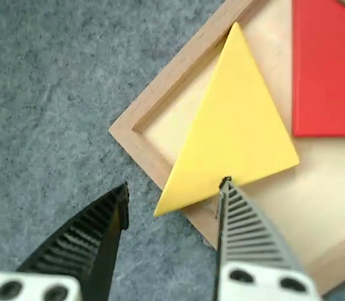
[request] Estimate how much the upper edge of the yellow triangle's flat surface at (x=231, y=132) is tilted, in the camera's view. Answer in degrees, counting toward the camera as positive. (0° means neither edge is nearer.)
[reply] -6
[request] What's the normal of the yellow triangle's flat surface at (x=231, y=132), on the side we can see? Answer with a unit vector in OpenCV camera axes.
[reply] x=-0.11, y=-0.04, z=-0.99
